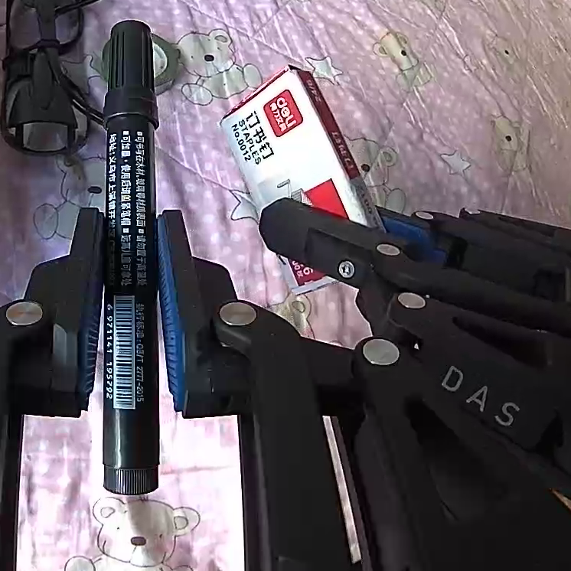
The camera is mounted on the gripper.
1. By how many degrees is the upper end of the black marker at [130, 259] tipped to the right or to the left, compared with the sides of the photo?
0 deg
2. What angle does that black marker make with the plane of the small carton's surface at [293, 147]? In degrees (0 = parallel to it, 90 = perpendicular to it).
20 deg
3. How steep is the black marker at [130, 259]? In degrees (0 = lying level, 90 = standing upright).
6 deg
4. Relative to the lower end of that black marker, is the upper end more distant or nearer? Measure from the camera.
more distant
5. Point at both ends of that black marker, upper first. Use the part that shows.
[131, 21] and [129, 494]
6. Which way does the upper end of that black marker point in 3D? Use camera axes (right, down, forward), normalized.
(-0.09, -0.99, 0.07)
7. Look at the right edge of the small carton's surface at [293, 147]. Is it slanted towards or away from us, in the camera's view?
towards us
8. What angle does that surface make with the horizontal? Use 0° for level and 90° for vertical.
63 deg
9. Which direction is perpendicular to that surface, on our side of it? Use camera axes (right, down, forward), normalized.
(-0.48, 0.33, -0.81)
